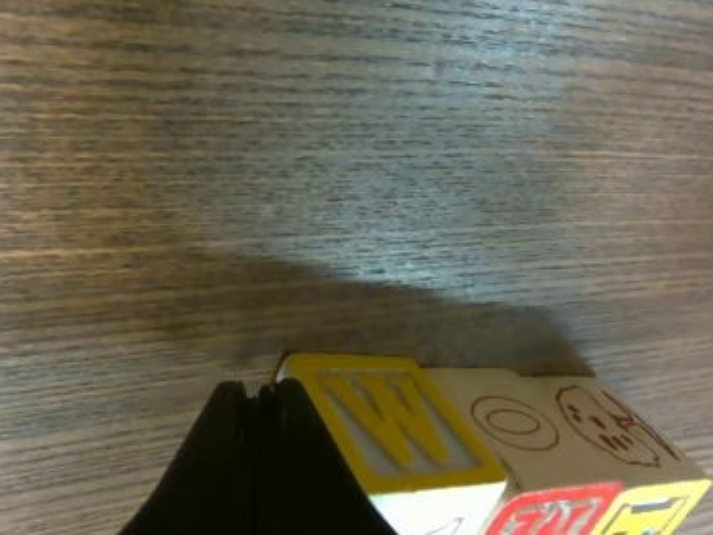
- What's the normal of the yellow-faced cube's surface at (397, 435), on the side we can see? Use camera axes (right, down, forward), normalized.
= (0.44, -0.74, -0.51)
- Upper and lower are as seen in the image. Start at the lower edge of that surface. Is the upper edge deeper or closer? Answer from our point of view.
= deeper
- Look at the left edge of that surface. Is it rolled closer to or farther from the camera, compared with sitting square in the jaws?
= closer to the camera
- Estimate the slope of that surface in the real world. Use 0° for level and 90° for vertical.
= 82°
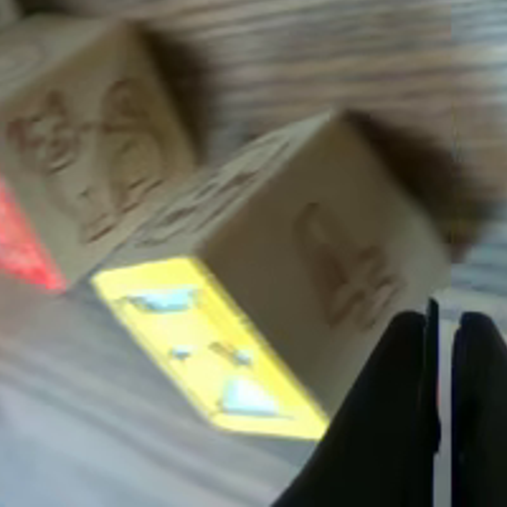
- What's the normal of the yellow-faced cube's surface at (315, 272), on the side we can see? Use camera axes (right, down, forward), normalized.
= (0.52, -0.10, -0.85)
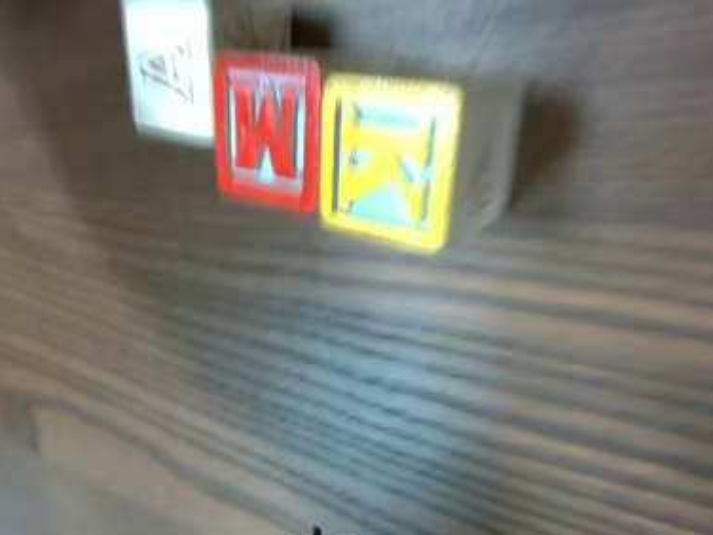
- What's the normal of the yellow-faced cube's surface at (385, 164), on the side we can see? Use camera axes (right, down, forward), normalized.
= (-0.54, 0.29, -0.79)
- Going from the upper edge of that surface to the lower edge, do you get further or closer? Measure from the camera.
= further
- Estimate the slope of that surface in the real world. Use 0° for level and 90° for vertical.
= 1°
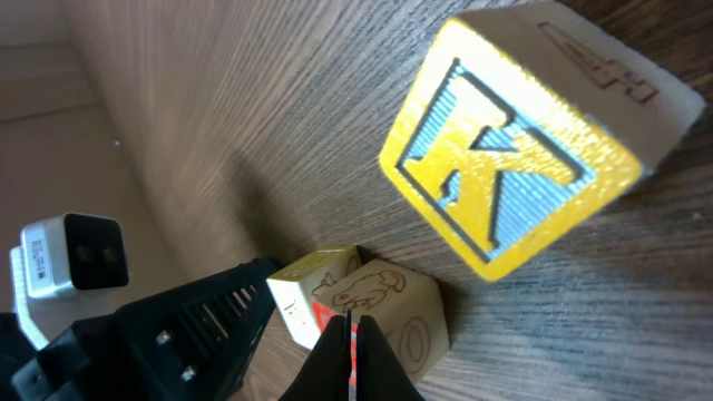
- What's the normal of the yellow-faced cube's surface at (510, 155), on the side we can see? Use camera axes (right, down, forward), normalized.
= (-0.74, 0.37, -0.56)
